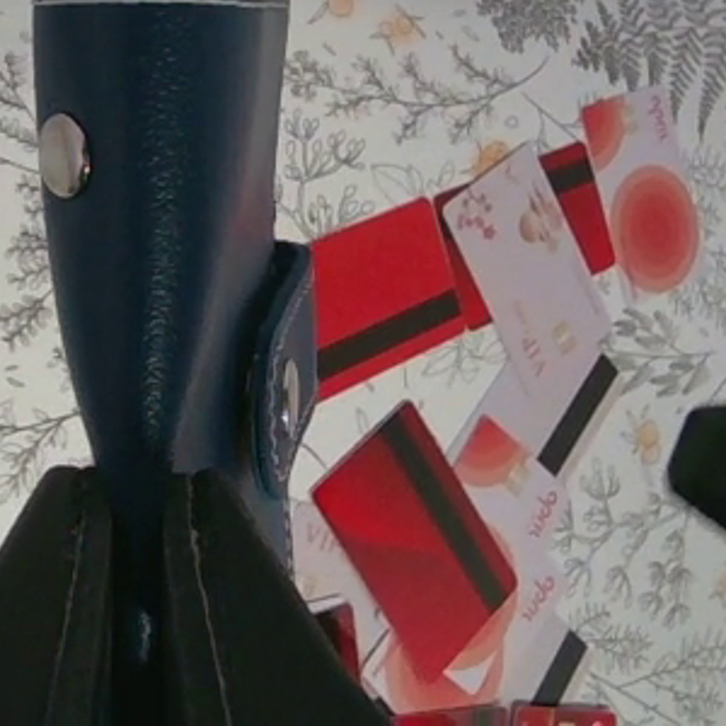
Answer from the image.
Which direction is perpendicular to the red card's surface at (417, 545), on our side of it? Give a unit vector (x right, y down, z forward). x=0.59, y=0.07, z=-0.80
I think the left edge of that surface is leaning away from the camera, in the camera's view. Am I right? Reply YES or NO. NO
